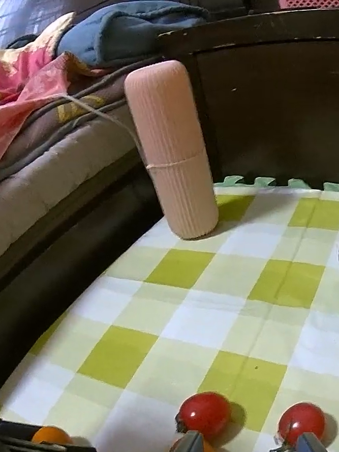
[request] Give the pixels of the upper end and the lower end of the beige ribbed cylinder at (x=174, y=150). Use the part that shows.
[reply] (x=153, y=64) and (x=196, y=237)
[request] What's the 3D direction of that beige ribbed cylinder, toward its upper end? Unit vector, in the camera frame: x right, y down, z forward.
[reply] (-0.26, -0.83, -0.49)
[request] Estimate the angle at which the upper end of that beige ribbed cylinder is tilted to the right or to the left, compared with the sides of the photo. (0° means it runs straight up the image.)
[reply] 14° left
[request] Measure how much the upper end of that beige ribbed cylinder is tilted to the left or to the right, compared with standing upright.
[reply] 3° right
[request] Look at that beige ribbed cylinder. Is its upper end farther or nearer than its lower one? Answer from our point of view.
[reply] nearer
